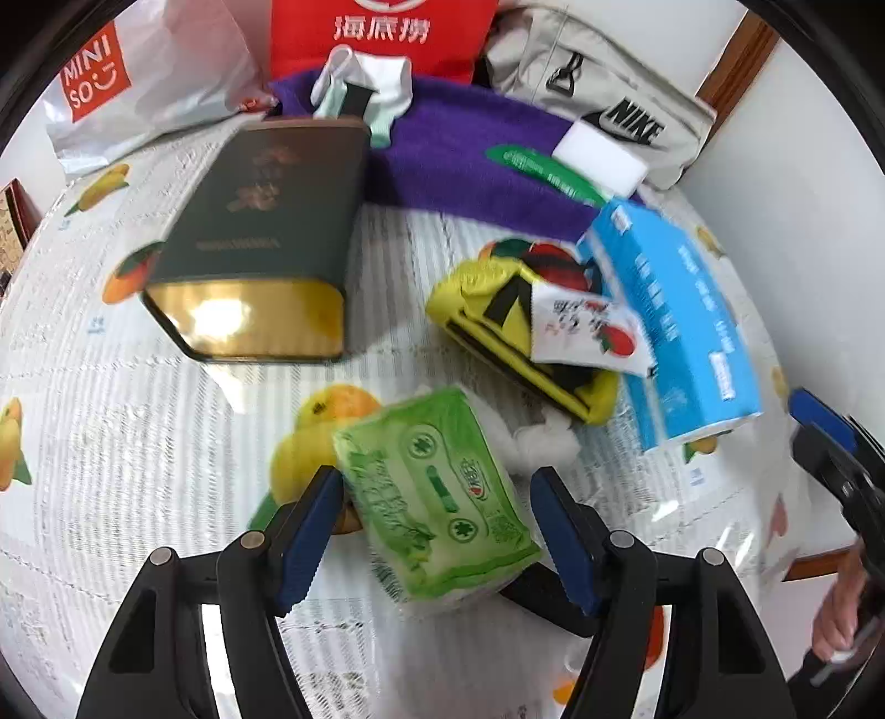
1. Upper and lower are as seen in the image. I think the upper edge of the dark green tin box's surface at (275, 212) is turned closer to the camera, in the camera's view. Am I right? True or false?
false
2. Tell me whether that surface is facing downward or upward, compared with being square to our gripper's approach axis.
up
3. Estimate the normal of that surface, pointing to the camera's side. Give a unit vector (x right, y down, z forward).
(0.24, -0.42, -0.87)
